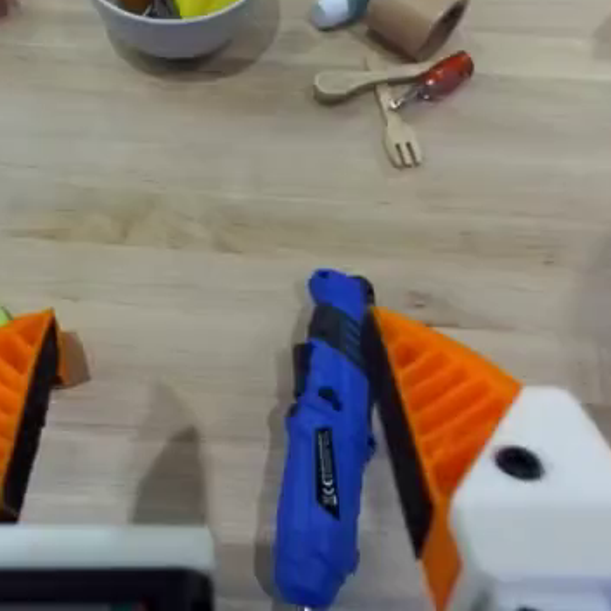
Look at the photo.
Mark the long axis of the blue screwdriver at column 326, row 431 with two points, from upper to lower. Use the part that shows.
column 342, row 271 and column 310, row 607
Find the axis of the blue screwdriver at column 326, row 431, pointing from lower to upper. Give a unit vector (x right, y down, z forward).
[0.11, -0.89, 0.44]
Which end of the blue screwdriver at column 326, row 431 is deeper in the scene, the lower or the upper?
The upper end
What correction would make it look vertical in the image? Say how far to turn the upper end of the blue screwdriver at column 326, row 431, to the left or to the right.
Turn it 5° to the left
